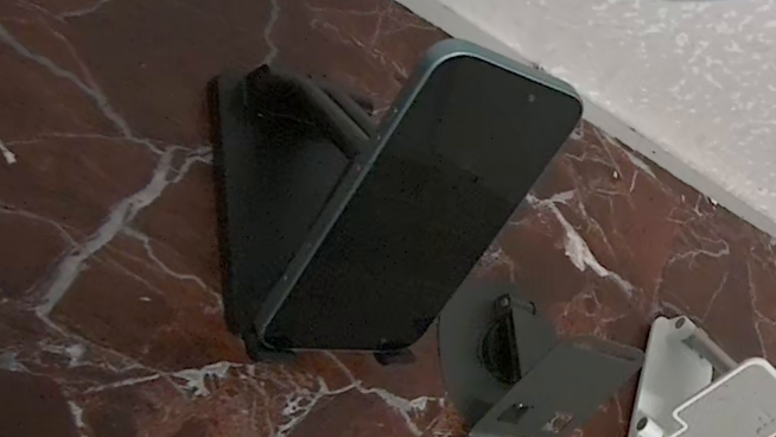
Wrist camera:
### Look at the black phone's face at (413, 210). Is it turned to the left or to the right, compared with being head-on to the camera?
to the right

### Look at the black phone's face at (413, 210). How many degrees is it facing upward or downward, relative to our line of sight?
47° downward

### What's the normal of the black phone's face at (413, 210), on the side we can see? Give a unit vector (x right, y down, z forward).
[0.30, 0.69, -0.65]

